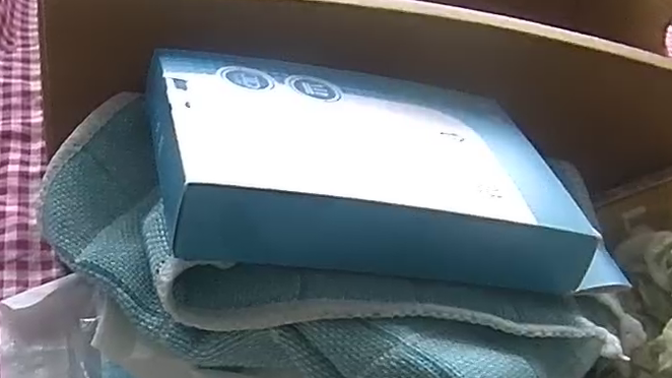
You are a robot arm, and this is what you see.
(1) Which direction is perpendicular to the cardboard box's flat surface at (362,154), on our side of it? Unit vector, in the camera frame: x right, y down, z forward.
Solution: [0.28, -0.81, -0.52]
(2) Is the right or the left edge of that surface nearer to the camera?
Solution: The left edge.
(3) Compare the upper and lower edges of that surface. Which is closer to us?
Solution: The lower edge.
